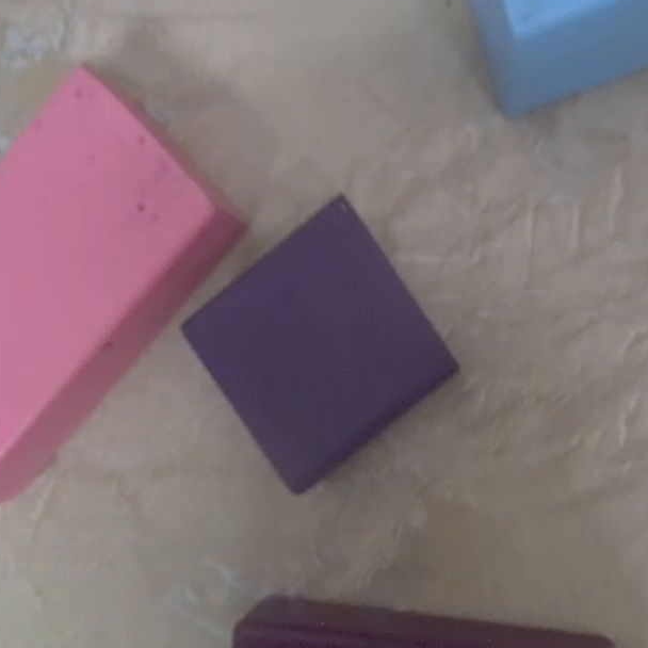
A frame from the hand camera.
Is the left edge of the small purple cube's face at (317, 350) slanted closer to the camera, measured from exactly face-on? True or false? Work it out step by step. Normal (right, down, forward): [-0.22, -0.05, -0.98]
Result: False.
